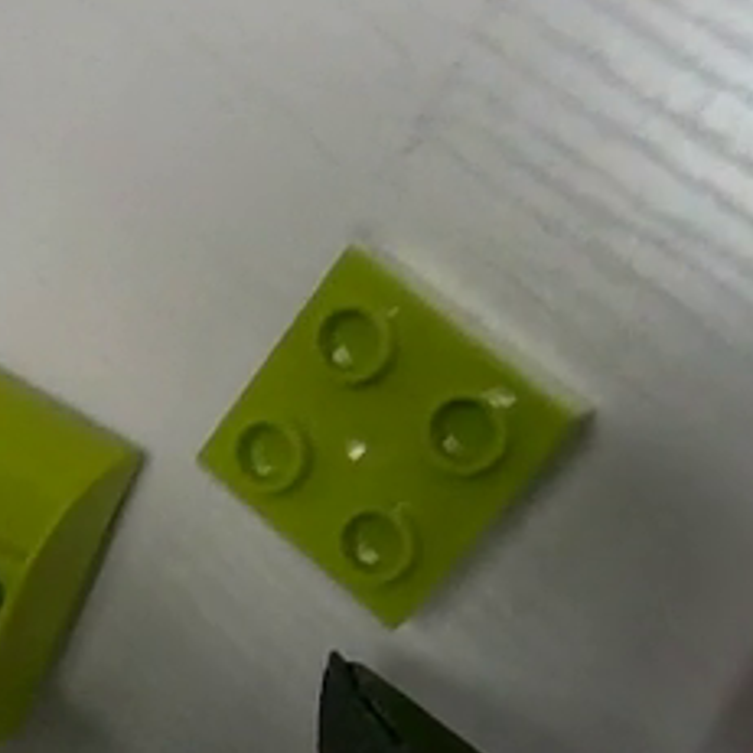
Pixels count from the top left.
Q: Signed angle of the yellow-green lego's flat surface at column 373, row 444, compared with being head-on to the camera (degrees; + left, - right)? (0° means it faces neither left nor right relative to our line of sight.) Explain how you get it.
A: Normal (right, down, forward): [-0.26, 0.02, -0.96]
Result: 15
